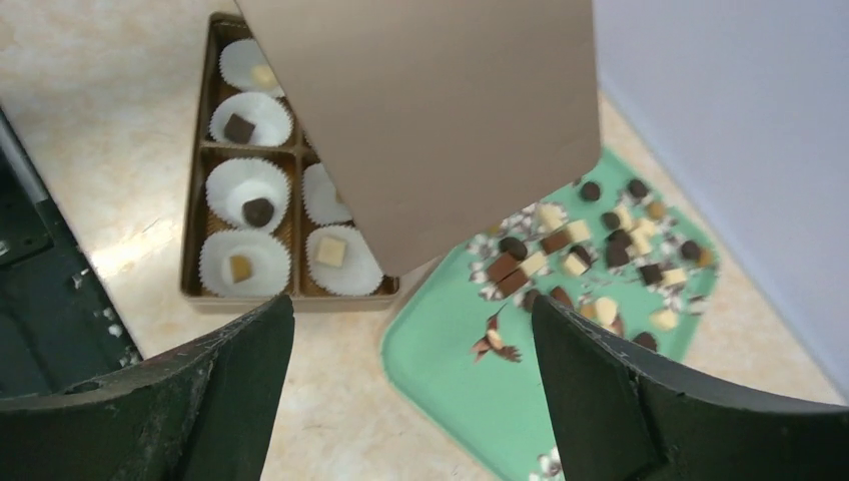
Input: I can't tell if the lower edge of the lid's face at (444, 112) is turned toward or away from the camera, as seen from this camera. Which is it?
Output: away from the camera
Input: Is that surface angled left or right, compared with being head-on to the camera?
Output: right
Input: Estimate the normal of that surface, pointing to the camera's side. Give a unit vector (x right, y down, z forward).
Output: x=0.41, y=0.47, z=-0.79
